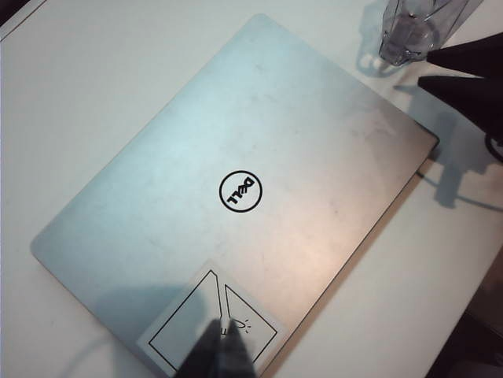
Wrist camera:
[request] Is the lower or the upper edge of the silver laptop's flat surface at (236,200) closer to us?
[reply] the lower edge
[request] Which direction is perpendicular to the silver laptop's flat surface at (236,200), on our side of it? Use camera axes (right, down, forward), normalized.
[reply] [-0.02, -0.25, -0.97]
